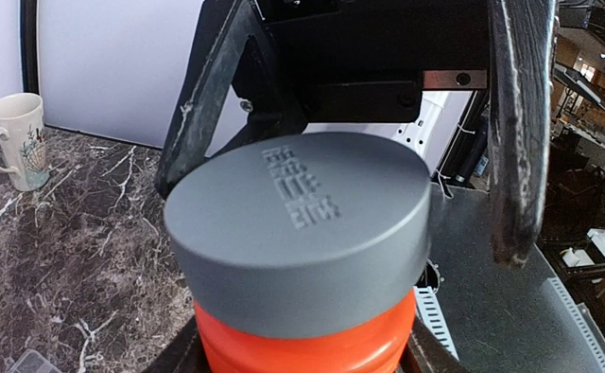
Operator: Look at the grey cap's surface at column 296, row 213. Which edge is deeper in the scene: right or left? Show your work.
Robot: Normal (right, down, forward): x=-0.11, y=-0.87, z=-0.48
Result: Left.
